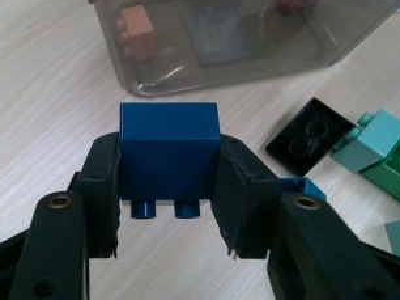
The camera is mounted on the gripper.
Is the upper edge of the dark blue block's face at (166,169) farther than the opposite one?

no

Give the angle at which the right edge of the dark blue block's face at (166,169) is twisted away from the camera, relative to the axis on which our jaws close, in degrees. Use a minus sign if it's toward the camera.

0

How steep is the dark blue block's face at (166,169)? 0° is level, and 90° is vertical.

42 degrees

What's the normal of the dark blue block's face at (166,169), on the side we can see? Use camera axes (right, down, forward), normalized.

[0.19, 0.32, -0.93]

